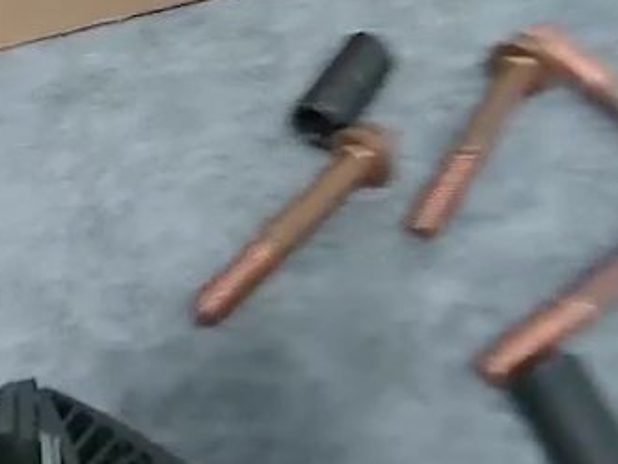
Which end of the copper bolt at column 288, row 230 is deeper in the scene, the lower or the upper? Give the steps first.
Ends: upper column 385, row 132; lower column 197, row 322
Axis, lower to upper (right, down, forward): (0.62, -0.65, 0.44)
Result: Upper.
